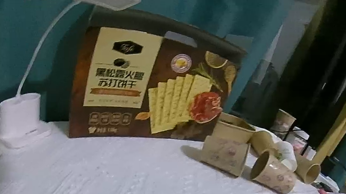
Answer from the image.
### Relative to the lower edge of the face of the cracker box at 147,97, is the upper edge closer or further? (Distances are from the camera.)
Closer

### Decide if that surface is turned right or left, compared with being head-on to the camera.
Right

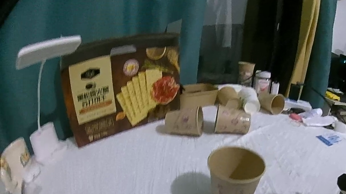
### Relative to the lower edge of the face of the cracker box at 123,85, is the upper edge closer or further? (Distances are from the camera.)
Closer

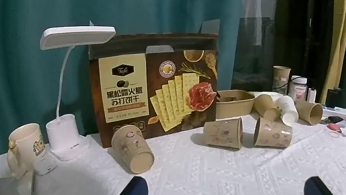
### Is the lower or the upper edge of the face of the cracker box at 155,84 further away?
Lower

